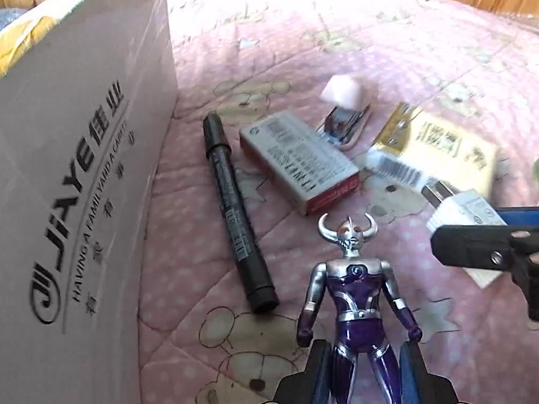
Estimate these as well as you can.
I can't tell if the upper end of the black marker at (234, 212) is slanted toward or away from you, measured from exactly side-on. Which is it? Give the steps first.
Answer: Ends: upper (210, 112); lower (266, 311)
Axis, lower to upper (right, down, forward): (-0.29, -0.77, 0.57)
Result: away from me
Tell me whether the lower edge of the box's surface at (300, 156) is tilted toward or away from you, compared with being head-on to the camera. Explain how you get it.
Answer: Normal (right, down, forward): (-0.16, -0.55, -0.82)
Result: toward me
